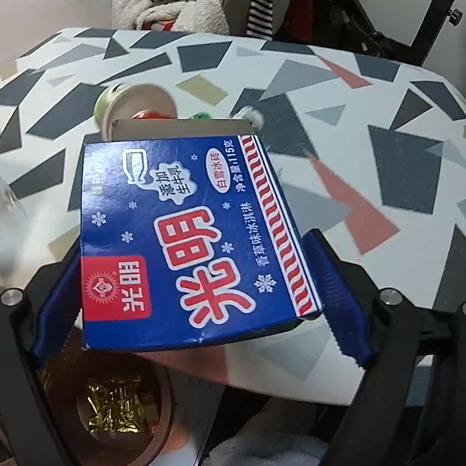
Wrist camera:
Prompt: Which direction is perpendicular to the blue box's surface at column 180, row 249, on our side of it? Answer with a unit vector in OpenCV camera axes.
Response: x=0.17, y=-0.38, z=-0.91

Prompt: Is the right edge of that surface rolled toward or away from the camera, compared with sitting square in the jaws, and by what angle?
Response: Away from the camera by 5°

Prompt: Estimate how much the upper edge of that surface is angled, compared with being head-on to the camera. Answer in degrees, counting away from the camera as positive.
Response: 19

